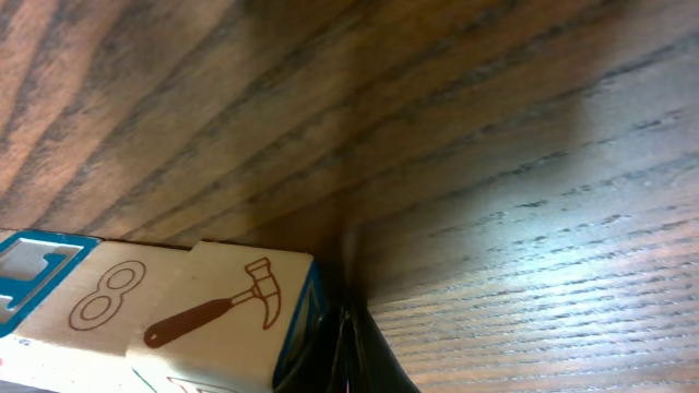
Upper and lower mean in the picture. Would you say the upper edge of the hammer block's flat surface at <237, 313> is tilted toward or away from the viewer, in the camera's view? Away
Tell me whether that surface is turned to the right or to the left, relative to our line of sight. Left
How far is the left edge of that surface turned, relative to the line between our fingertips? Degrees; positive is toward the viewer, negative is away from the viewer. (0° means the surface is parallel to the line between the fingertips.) -7
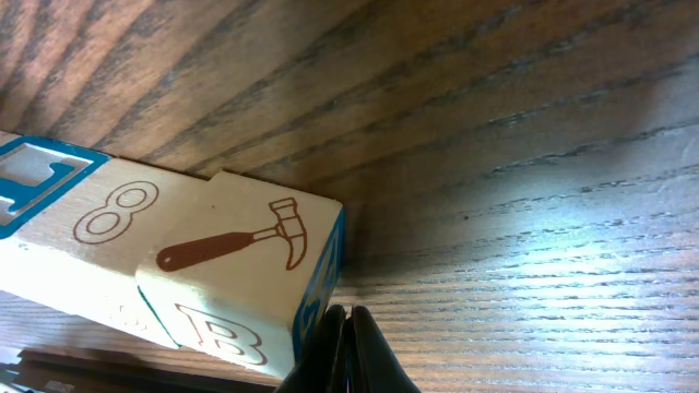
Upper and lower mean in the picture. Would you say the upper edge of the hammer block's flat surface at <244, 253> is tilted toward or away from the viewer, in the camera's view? Away
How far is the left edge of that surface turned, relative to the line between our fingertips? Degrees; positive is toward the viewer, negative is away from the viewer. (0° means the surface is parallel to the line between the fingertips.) 2
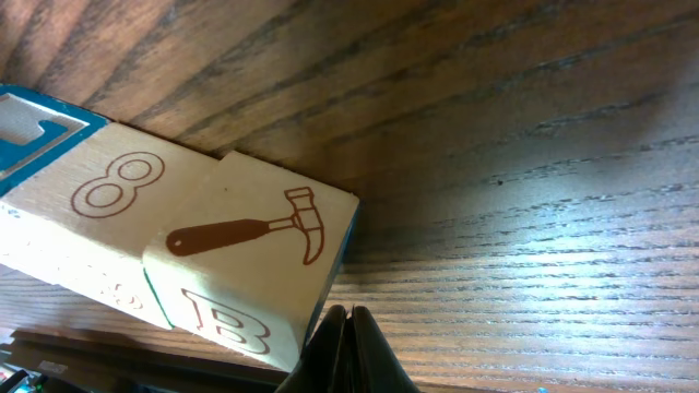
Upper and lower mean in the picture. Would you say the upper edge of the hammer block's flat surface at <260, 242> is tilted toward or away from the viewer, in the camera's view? Away
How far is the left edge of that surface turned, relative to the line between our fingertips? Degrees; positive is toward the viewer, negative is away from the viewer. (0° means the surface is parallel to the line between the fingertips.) 6
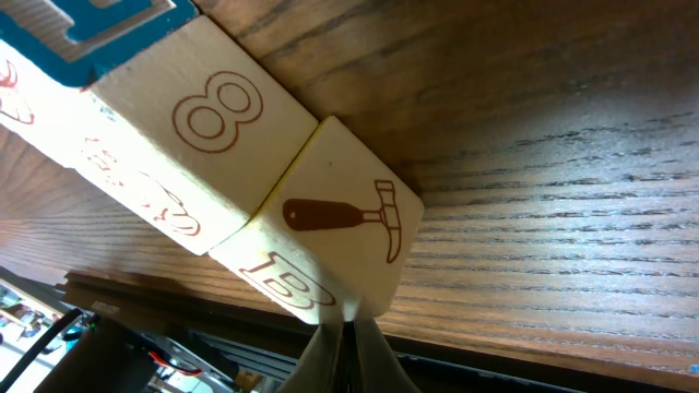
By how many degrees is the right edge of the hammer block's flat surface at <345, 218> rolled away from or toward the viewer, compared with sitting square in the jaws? 29 degrees away
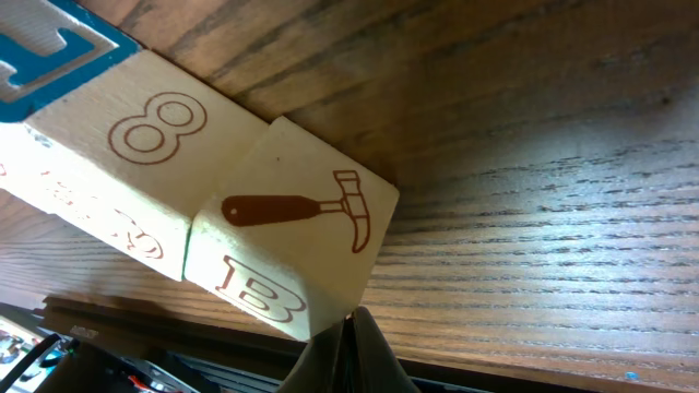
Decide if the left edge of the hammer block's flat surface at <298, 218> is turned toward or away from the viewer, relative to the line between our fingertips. Toward
